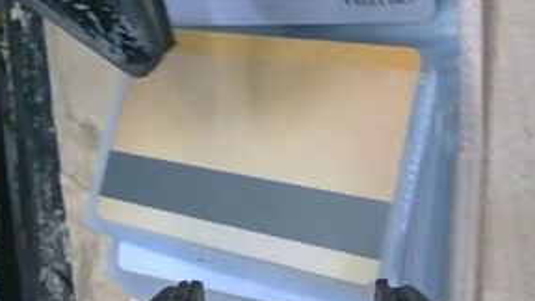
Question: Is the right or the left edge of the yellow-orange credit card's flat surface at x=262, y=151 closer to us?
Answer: right

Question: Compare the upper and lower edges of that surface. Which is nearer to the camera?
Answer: lower

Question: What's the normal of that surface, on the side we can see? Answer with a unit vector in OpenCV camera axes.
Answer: [-0.53, -0.19, -0.83]

